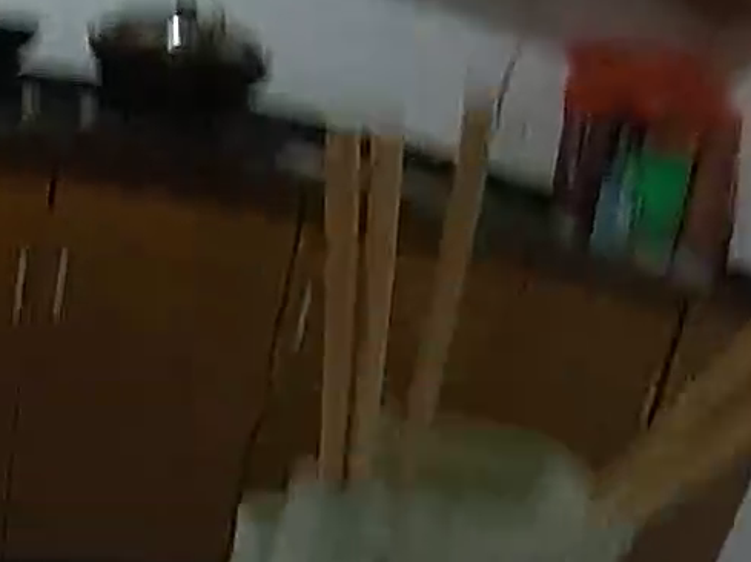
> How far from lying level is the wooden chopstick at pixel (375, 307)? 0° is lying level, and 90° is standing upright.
62°
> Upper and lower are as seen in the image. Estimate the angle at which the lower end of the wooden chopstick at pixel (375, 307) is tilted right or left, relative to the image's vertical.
Left by 4°
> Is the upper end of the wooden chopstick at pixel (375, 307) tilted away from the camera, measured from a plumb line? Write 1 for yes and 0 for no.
0
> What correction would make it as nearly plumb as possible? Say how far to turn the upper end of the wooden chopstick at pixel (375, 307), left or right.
Turn it right by 10°
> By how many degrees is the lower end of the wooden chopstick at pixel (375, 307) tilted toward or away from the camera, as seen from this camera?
Away by 37°
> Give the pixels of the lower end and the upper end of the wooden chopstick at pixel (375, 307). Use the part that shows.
(361, 479) and (383, 136)
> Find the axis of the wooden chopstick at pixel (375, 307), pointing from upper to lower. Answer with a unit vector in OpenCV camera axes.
x=-0.07, y=0.82, z=0.56
